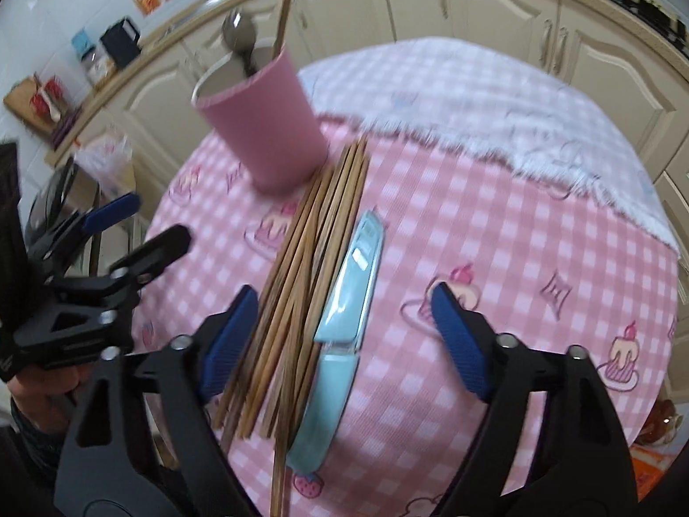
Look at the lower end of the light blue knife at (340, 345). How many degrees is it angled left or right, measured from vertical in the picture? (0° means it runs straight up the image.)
14° left
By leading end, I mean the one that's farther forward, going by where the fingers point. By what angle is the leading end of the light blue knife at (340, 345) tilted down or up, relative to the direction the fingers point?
47° up
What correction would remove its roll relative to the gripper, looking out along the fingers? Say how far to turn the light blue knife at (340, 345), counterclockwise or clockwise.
turn it 18° counterclockwise
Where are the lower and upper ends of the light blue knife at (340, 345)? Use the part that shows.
(304, 475) and (371, 210)
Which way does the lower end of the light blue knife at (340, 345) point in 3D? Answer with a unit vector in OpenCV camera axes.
x=-0.23, y=0.92, z=-0.33
